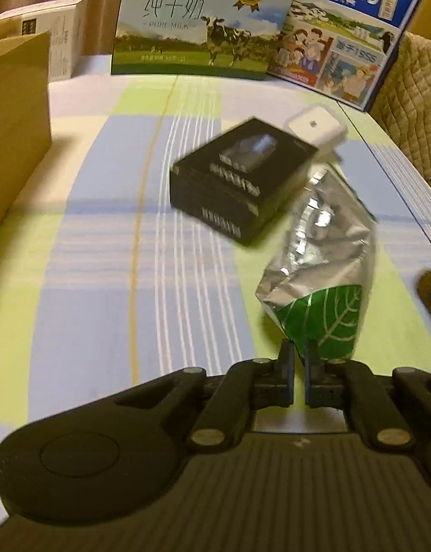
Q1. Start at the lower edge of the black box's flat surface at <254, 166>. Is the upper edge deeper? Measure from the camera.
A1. Yes.

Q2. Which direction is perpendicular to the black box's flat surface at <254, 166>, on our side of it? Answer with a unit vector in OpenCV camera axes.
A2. [0.13, -0.57, -0.81]

